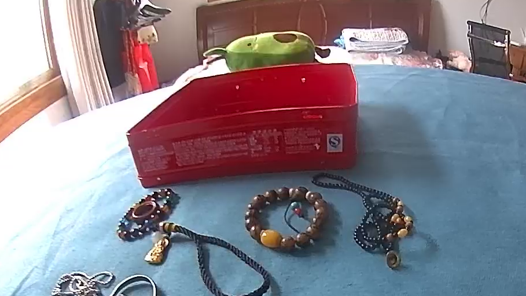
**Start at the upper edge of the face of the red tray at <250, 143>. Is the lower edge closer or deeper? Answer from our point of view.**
deeper

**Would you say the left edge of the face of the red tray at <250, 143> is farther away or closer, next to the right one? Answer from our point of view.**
farther away

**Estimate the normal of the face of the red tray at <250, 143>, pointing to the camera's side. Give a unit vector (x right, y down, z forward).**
[-0.16, 0.39, -0.90]

